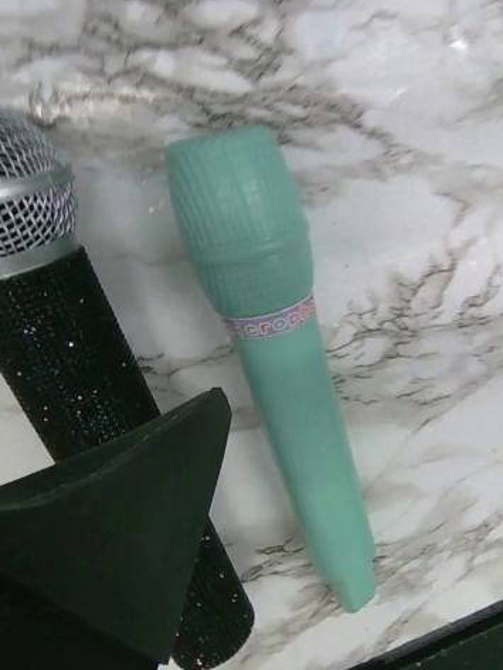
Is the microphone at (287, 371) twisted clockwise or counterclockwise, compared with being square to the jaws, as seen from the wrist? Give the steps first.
Ends: upper (215, 133); lower (360, 608)
Axis, lower to upper (right, down, forward): [-0.28, -0.87, -0.40]
Fingers: [0.17, -0.77, 0.62]
Result: counterclockwise
